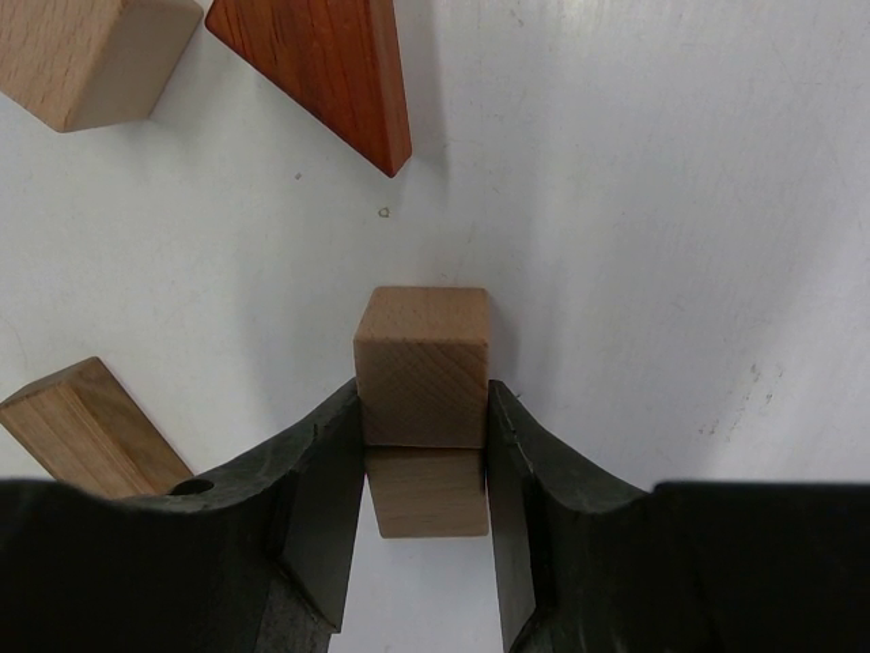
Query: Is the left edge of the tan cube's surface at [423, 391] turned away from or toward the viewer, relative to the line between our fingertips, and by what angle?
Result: Away from the viewer by 2°.
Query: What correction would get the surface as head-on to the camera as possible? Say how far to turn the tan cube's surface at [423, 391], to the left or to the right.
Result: Turn it to the right by 6°.
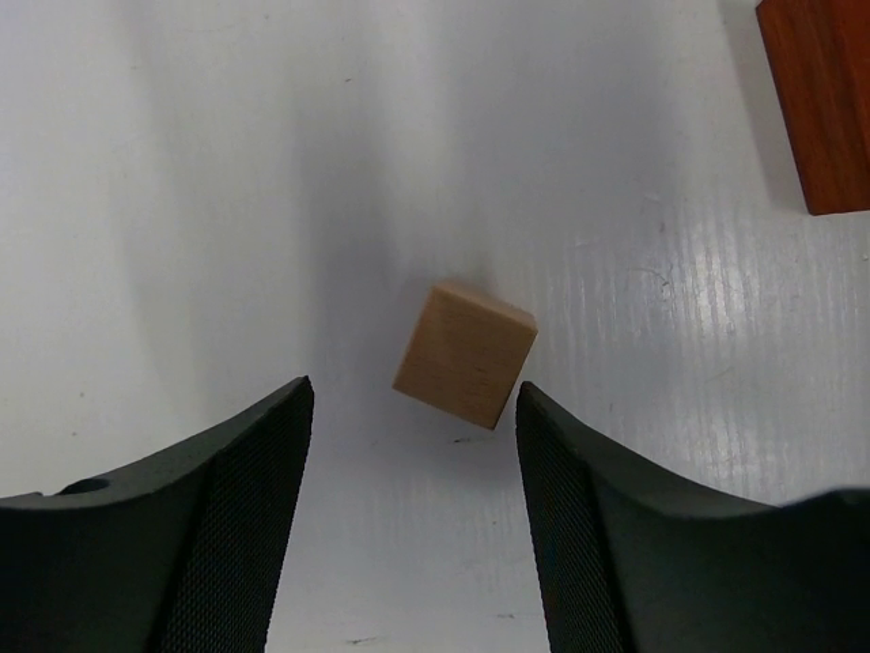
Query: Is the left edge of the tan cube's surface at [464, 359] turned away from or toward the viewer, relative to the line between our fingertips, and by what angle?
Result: Away from the viewer by 9°.
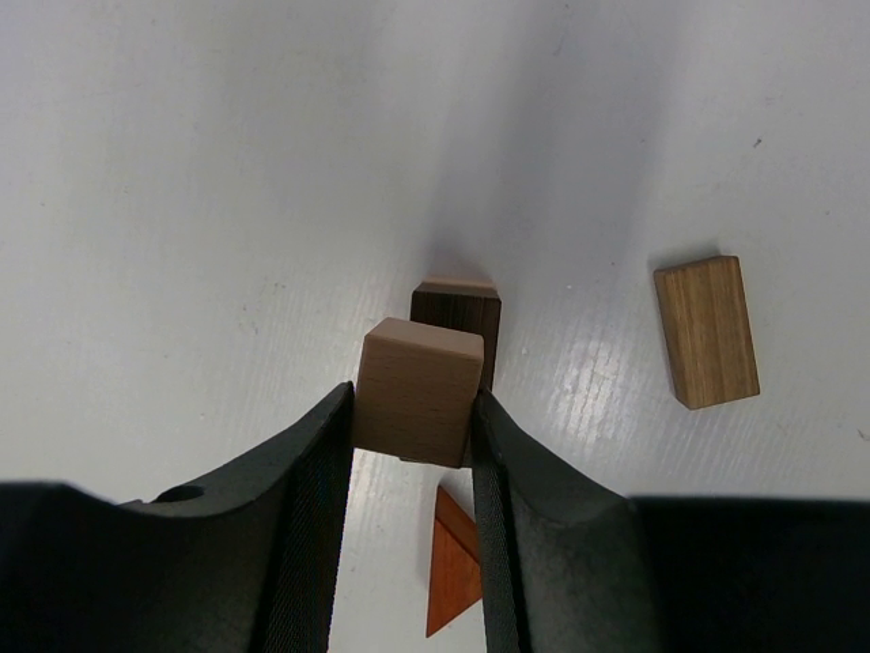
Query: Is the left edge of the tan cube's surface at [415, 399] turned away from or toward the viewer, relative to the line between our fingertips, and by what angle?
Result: Away from the viewer by 2°.
